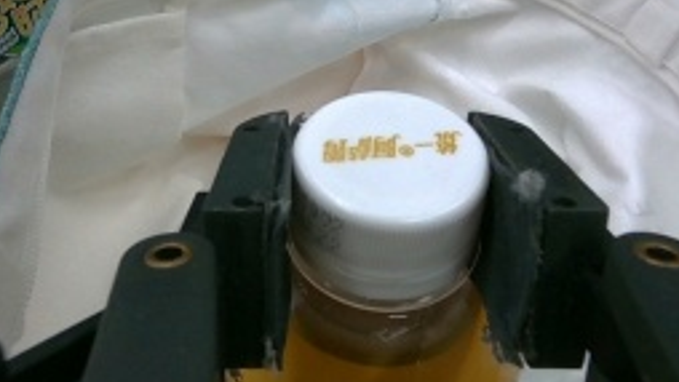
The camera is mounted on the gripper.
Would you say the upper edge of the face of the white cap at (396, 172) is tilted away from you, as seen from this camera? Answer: Yes
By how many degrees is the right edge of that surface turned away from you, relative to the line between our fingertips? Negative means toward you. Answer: 1
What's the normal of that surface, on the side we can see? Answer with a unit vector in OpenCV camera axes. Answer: x=0.03, y=-0.69, z=-0.72
